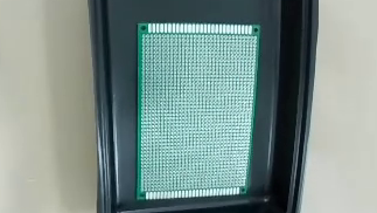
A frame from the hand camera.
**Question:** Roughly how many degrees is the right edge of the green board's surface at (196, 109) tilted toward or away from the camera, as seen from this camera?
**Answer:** away by 15°

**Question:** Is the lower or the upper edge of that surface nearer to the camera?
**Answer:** upper

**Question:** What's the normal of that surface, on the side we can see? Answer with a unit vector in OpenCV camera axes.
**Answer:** [0.23, 0.26, -0.94]

